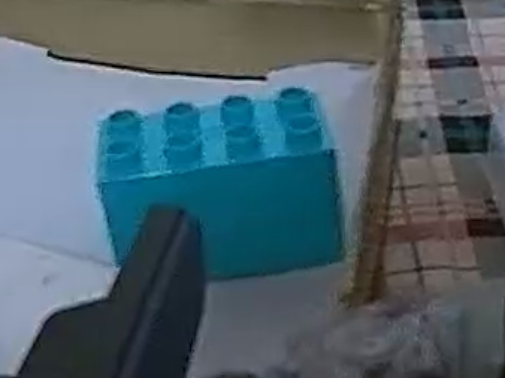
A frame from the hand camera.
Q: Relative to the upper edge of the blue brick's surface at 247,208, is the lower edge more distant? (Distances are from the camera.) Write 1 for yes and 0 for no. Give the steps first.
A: Normal (right, down, forward): (0.11, 0.53, -0.84)
Result: 1
